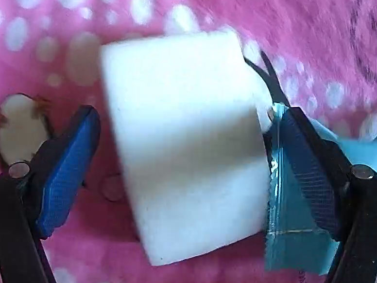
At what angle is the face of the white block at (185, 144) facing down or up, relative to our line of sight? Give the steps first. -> Normal (right, down, forward): (0.24, 0.04, -0.97)
Result: 3° down.
